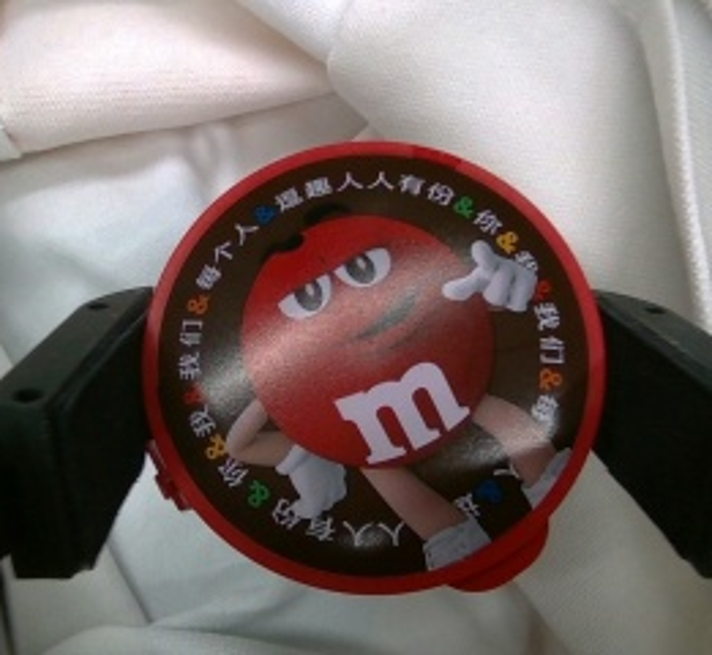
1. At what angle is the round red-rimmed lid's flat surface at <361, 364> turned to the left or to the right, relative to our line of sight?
0°
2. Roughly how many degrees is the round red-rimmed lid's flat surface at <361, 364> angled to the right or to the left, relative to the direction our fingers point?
Left by 3°
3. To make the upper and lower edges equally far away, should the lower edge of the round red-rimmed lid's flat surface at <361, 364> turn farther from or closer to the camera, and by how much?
Turn it farther from the camera by 5°
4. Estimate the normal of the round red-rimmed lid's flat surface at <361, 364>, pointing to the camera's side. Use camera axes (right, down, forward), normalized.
(-0.01, -0.15, -0.99)
